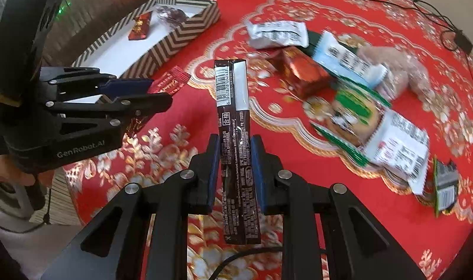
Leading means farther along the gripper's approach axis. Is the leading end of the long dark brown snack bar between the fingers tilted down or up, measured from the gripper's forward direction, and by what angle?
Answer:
Up by 48°
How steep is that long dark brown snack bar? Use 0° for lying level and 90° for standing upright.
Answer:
10°
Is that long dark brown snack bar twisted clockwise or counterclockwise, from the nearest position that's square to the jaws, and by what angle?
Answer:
Counterclockwise by 6°
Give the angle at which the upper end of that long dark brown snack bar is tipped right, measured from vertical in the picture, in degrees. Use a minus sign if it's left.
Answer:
-5
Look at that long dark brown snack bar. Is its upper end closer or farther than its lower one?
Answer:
Farther
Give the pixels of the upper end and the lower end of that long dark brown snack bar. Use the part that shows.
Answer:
x=230, y=59 and x=244, y=245
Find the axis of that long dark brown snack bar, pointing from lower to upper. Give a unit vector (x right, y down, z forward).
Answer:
(-0.08, -0.97, 0.24)
